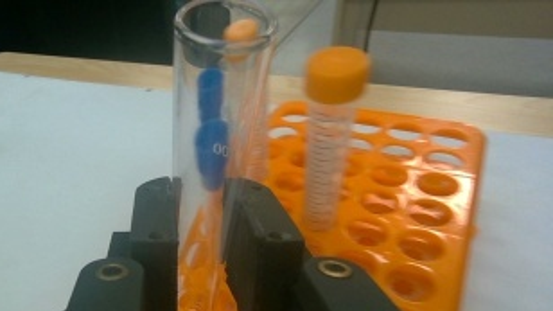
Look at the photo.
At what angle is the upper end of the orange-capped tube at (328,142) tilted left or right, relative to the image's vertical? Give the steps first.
Ends: upper (338,47); lower (317,230)
Result: right by 7°

